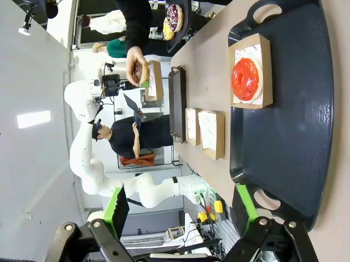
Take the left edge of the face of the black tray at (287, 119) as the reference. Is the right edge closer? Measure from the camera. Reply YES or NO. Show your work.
Normal (right, down, forward): [-0.97, 0.07, -0.24]
Result: YES
